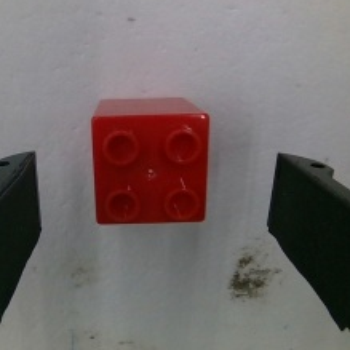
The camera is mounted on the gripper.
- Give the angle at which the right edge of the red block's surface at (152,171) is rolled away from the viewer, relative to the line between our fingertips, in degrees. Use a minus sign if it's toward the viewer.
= 1
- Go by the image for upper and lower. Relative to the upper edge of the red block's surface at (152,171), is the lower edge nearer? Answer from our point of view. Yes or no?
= no
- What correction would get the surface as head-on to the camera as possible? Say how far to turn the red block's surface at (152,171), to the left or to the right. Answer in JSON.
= {"turn": "left", "degrees": 6}
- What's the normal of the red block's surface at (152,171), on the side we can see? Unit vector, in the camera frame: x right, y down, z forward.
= (0.16, 0.31, -0.94)
